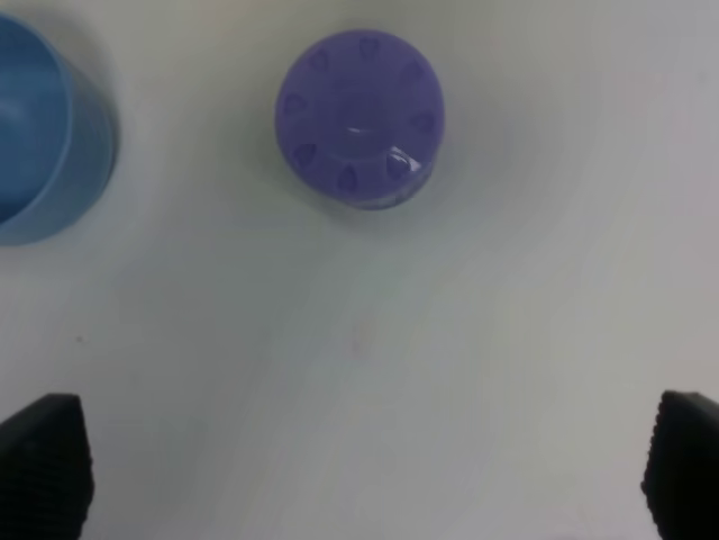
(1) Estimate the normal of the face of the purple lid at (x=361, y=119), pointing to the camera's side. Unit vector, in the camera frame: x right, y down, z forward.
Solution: x=-0.13, y=-0.11, z=-0.99
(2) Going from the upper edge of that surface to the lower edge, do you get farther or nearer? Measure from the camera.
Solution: Nearer.
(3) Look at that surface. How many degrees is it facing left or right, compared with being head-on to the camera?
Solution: 7° left.
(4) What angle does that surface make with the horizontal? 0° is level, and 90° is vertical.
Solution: 4°.
